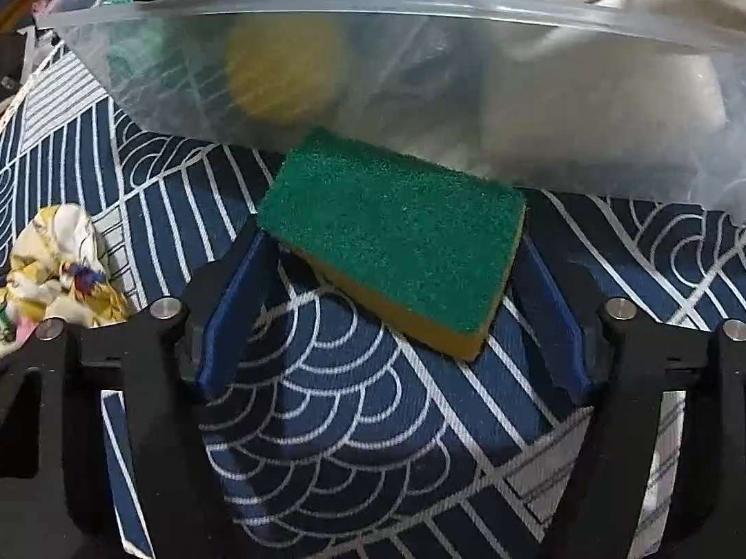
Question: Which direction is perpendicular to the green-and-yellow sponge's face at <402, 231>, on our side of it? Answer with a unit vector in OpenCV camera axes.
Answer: x=-0.20, y=-0.22, z=-0.96

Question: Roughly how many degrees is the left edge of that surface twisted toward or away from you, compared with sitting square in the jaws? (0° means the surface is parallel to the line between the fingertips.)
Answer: away by 10 deg

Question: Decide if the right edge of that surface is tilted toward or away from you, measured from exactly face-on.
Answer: toward

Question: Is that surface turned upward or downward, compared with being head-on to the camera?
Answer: up

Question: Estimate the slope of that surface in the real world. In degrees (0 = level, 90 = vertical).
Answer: 7 deg

